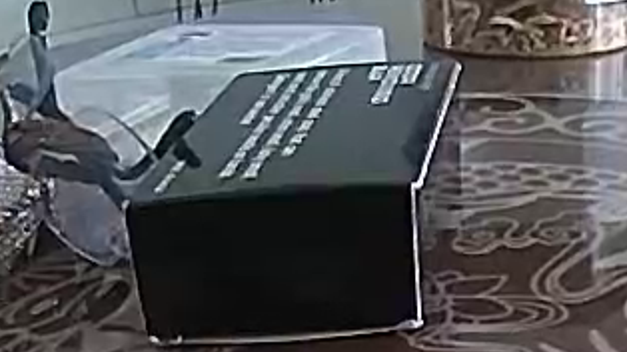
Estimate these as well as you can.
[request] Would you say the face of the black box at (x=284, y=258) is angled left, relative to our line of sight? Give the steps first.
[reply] Normal (right, down, forward): (-0.16, 0.32, -0.93)
Result: Yes
